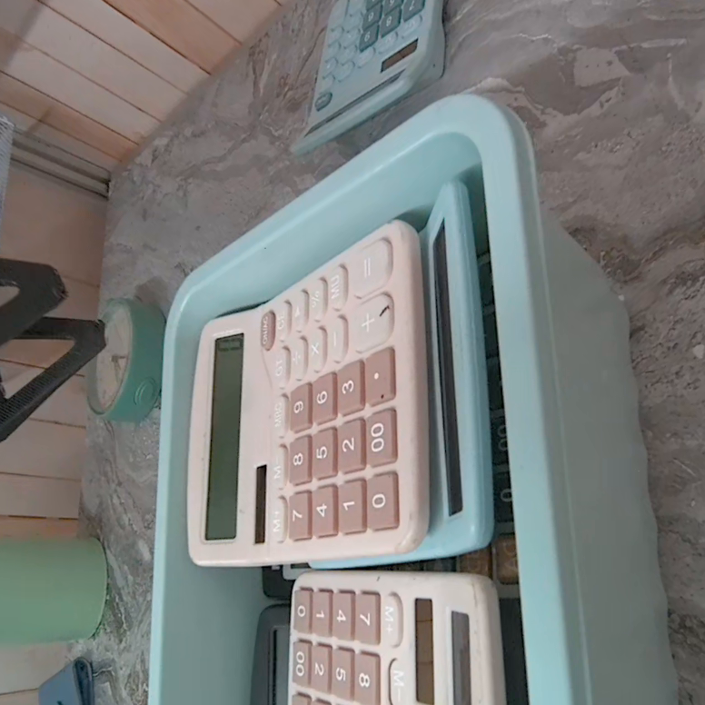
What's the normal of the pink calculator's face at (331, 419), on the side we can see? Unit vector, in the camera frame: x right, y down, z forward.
x=-0.77, y=-0.24, z=-0.59

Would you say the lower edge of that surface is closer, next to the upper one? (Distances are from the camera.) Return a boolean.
True

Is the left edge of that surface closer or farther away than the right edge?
Farther away.

